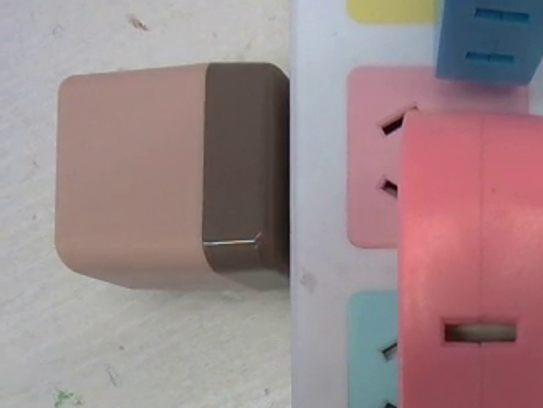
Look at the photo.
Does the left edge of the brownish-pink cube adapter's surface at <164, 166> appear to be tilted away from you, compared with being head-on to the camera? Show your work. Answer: Normal (right, down, forward): x=-0.44, y=-0.26, z=-0.86
Result: yes
